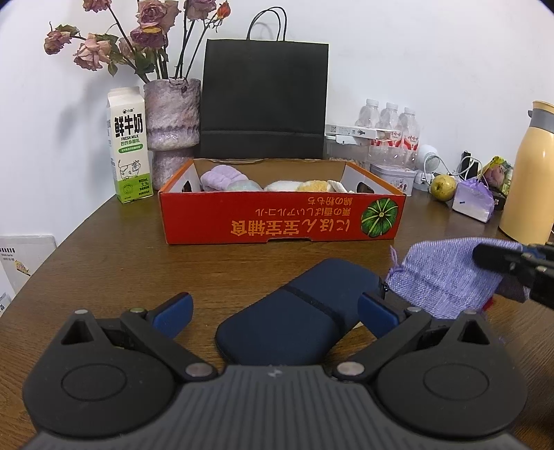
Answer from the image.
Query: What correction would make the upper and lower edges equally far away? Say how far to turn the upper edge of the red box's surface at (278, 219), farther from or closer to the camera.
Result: turn it 27° farther from the camera
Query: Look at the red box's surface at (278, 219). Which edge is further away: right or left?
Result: right
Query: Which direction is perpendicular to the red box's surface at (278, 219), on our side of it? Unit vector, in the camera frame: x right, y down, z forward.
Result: [0.13, 0.47, -0.87]
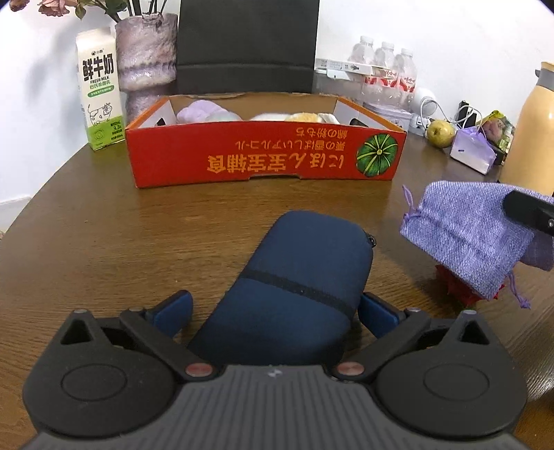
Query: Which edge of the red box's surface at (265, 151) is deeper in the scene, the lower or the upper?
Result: lower
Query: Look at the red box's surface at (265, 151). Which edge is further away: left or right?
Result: right
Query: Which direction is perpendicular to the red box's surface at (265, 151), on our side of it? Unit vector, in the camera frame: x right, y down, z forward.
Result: [0.18, 0.64, -0.75]
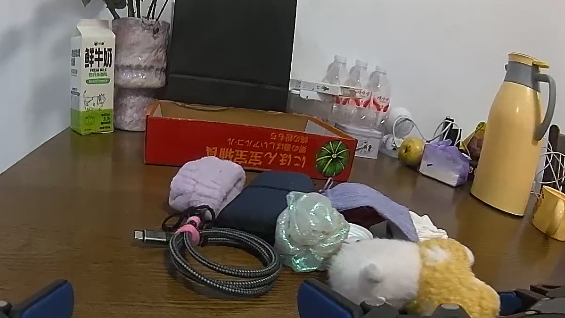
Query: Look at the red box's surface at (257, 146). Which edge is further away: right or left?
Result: right
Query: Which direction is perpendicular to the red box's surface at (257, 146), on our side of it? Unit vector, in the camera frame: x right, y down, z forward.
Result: [0.26, 0.32, -0.91]
